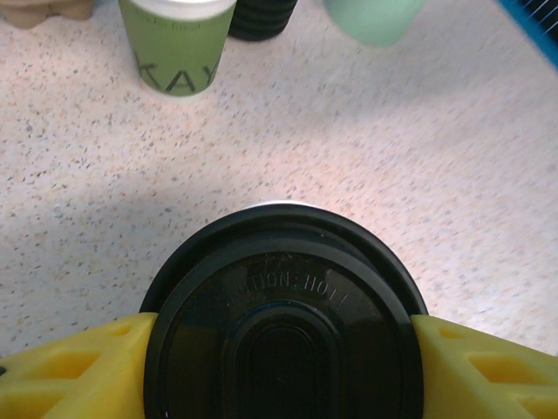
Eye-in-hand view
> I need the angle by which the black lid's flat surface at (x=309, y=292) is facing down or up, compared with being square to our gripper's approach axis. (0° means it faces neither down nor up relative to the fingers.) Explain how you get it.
Normal (right, down, forward): [0.02, -0.07, -1.00]
Fingers: [0.02, -0.46, 0.89]
Result: 31 degrees up
